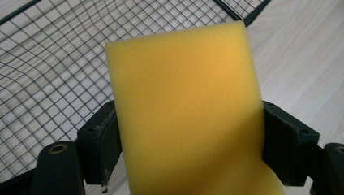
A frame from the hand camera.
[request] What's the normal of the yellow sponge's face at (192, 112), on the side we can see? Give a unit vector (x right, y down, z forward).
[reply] (0.08, -0.06, -0.99)
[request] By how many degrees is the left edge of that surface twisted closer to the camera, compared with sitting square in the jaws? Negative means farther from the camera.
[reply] 4
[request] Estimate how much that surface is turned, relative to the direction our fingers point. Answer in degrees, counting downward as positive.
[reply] -22
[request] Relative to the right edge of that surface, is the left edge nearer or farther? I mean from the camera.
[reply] nearer
